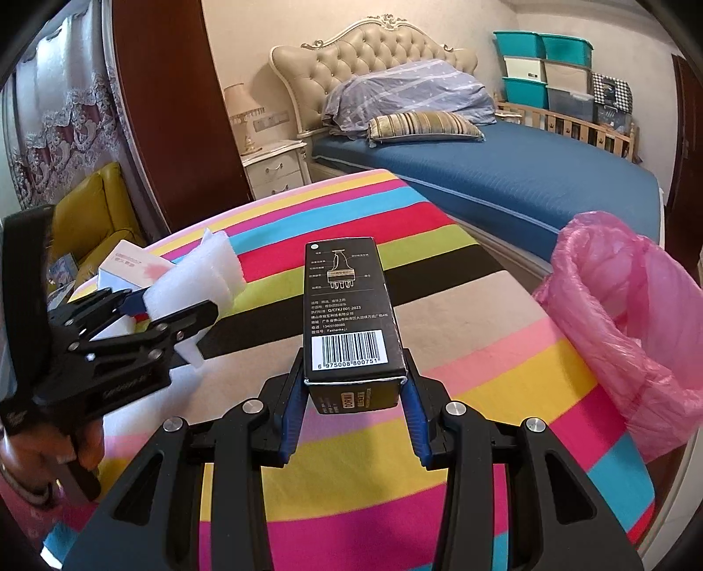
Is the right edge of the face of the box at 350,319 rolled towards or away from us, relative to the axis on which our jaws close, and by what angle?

4° towards

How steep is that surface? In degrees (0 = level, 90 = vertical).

8°

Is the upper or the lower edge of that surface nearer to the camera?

lower

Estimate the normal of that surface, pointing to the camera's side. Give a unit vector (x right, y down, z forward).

[-0.07, -0.69, -0.72]

